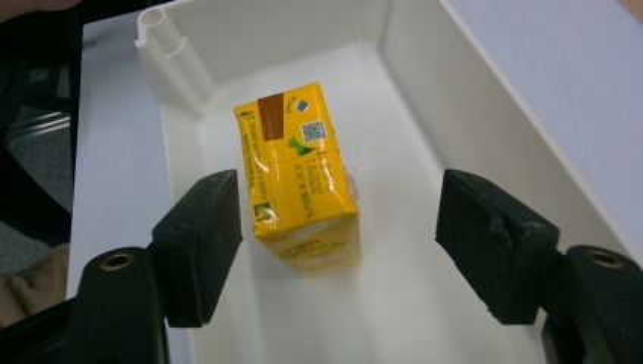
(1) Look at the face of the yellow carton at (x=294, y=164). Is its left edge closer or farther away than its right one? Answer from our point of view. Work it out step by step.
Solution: Normal (right, down, forward): [-0.12, -0.39, -0.91]
Result: farther away
